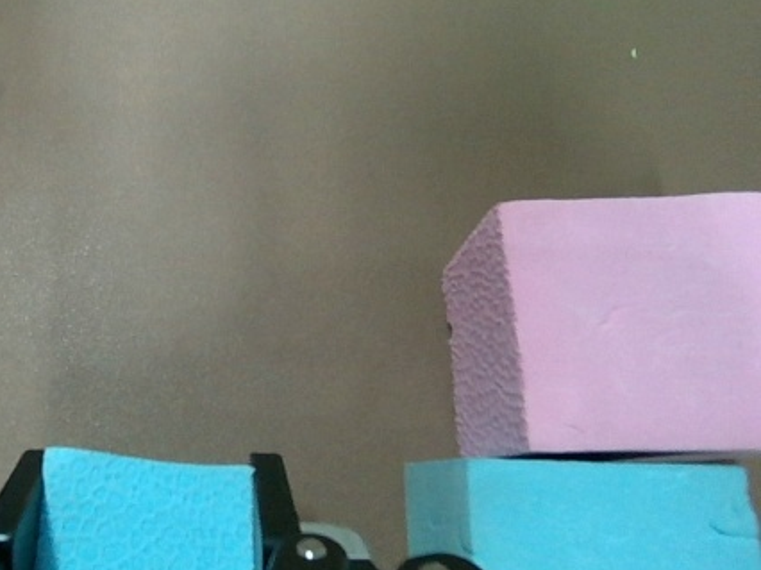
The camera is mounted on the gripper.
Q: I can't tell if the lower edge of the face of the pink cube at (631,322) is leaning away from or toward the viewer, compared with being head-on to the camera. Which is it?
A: toward
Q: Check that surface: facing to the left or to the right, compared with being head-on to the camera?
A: right
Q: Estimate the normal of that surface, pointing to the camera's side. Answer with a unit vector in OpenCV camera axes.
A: [0.15, -0.27, -0.95]
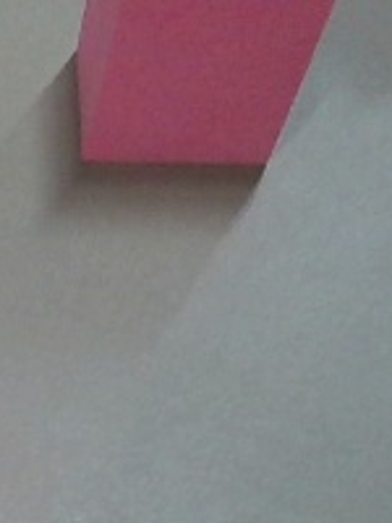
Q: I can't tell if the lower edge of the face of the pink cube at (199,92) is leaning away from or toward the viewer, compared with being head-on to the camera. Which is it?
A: away
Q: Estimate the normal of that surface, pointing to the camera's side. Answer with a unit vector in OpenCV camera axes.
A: [0.10, 0.70, -0.70]
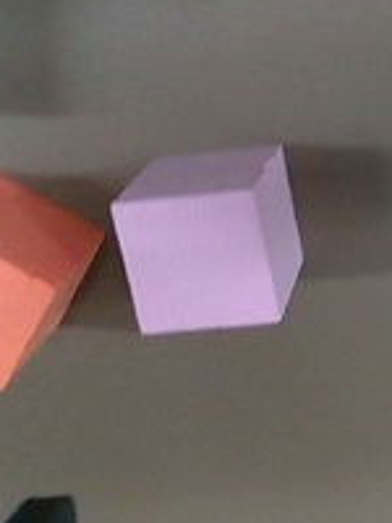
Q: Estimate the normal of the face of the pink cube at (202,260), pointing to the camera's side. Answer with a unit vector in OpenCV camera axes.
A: [-0.26, 0.41, -0.87]
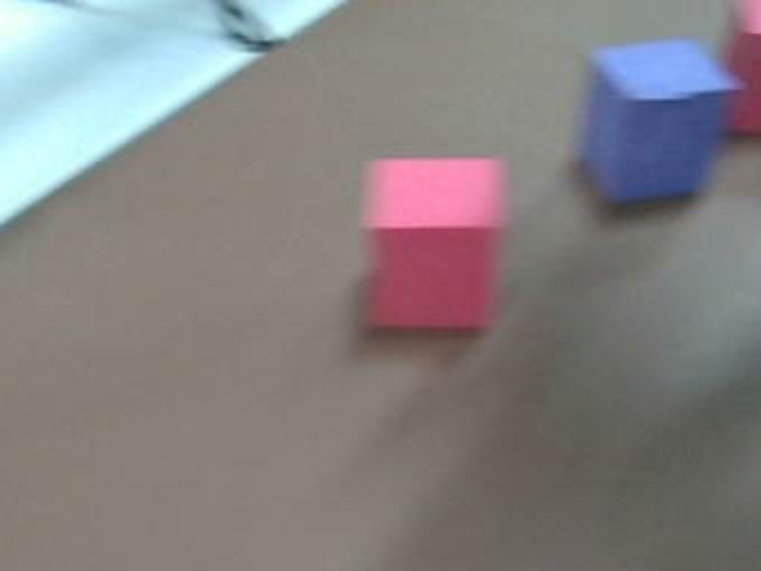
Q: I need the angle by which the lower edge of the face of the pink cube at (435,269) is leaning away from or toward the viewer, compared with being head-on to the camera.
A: away by 36°
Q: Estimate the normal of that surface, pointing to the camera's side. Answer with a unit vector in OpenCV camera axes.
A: [-0.07, 0.60, -0.80]
